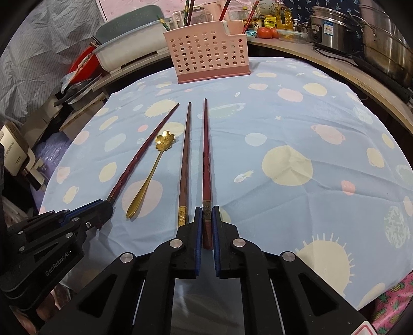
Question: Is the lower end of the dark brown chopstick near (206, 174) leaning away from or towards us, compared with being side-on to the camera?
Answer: Towards us

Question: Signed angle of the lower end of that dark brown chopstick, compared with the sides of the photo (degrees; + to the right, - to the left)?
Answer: 1

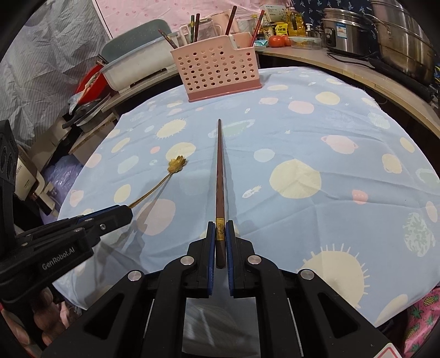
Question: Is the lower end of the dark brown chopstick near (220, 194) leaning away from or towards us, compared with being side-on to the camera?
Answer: Towards us

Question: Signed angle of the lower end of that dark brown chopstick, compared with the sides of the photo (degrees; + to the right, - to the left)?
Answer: 0

